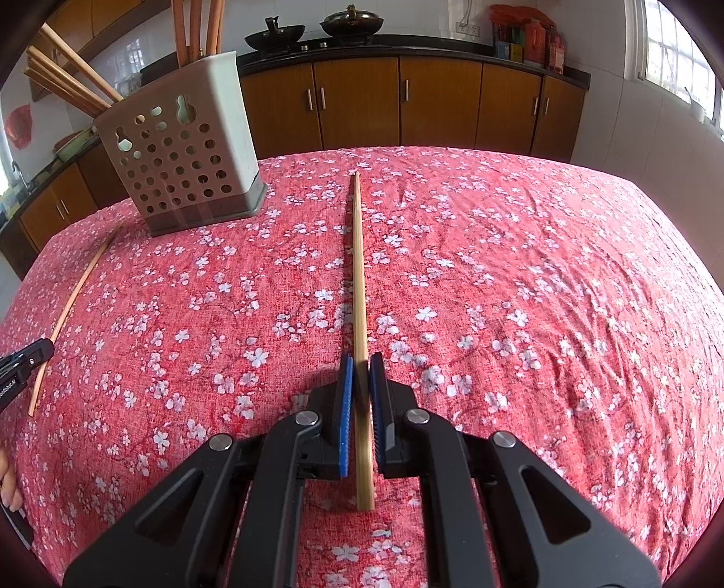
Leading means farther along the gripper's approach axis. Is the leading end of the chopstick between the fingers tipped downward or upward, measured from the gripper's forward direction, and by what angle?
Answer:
34 degrees upward
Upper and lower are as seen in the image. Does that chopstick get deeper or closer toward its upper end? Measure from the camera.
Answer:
Deeper
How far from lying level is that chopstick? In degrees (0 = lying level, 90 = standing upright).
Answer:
1 degree
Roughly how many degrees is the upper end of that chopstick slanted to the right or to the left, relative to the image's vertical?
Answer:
1 degree to the left
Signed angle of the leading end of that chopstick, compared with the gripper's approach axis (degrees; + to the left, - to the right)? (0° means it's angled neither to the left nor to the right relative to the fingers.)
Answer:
2
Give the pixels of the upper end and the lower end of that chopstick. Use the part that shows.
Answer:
x=356, y=172 and x=364, y=511
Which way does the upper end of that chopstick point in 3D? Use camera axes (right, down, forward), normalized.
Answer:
(-0.02, -0.76, 0.65)
